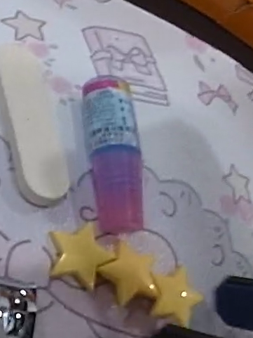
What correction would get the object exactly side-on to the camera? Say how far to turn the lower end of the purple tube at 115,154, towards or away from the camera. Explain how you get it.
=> Ends: lower 123,233; upper 102,76
Axis, upper to lower (right, down, forward): (0.09, 0.95, -0.30)
Result: turn it 20° away from the camera
